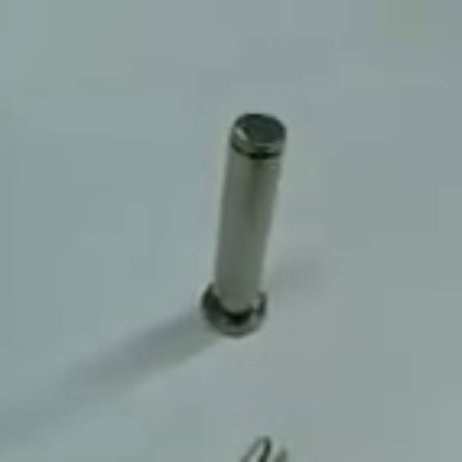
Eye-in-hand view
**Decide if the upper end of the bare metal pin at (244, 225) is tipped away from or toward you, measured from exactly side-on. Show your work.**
Ends: upper (261, 114); lower (230, 336)
Axis, lower to upper (right, down, forward): x=0.08, y=-0.70, z=-0.71
Result: toward

